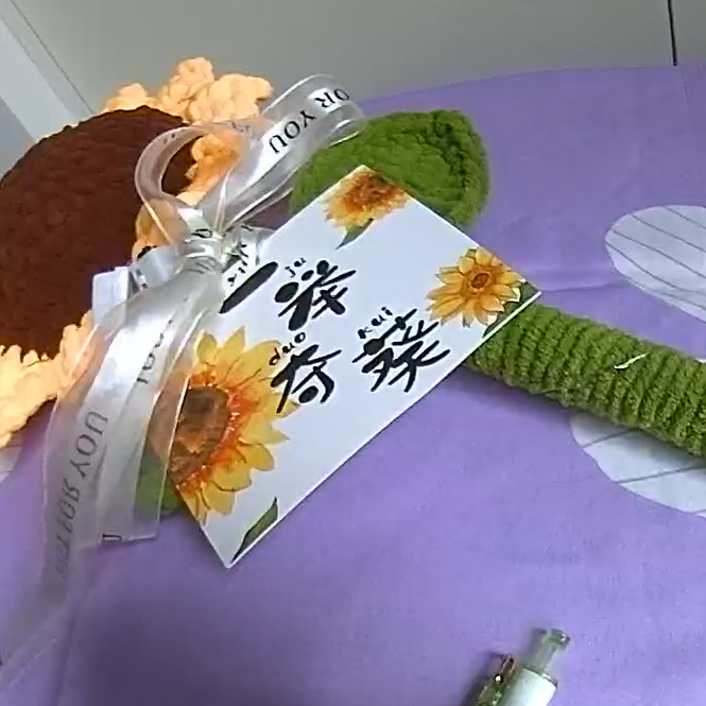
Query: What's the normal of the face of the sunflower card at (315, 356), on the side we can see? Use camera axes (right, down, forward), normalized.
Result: [-0.38, -0.50, -0.78]
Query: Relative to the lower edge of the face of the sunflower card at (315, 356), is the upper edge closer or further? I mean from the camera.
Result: Further.
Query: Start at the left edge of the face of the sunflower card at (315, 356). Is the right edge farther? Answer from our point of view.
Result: Nope.
